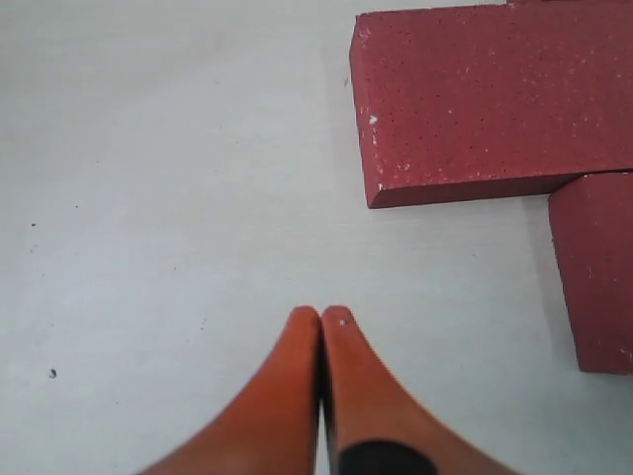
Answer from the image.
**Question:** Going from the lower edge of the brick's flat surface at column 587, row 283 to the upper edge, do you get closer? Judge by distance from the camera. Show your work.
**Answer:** Normal (right, down, forward): x=-0.99, y=0.07, z=-0.09
Result: Yes

